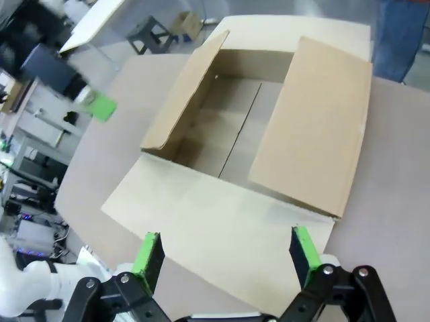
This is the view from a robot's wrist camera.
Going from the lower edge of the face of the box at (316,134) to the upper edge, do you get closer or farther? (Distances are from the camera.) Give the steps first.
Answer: Normal (right, down, forward): [-0.14, -0.26, -0.96]
Result: farther
